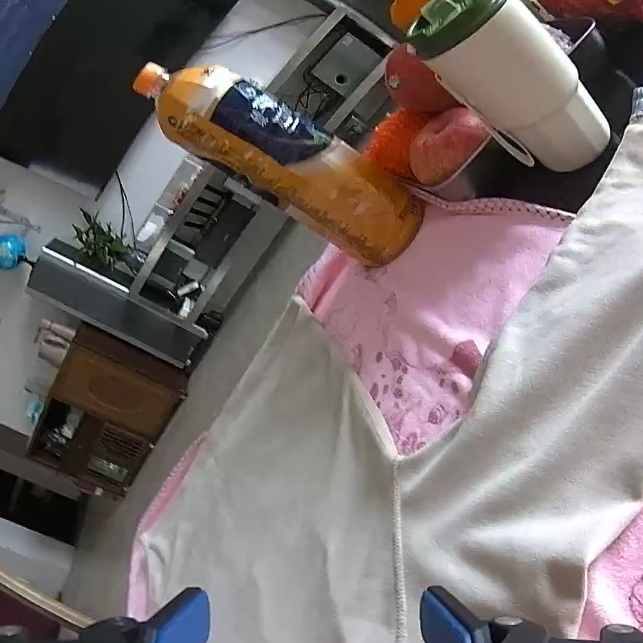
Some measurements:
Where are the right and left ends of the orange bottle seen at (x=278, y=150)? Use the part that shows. (x=409, y=243) and (x=139, y=73)
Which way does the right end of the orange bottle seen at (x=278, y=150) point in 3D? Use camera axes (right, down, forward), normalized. [0.79, 0.50, 0.36]
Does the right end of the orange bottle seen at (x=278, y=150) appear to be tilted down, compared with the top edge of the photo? Yes.
